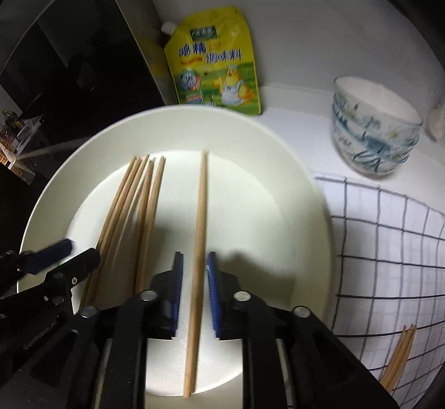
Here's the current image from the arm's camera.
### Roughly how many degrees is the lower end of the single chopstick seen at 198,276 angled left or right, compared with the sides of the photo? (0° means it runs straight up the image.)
4 degrees left.

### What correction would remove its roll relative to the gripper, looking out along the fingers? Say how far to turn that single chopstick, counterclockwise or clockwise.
Turn it 5 degrees counterclockwise.

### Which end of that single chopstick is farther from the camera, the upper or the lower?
Upper.

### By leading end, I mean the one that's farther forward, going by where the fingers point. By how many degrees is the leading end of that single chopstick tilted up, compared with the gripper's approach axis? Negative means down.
50

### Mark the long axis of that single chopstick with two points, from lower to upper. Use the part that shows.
189,398 and 205,150

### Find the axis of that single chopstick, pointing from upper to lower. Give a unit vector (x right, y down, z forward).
x=0.00, y=0.88, z=-0.48

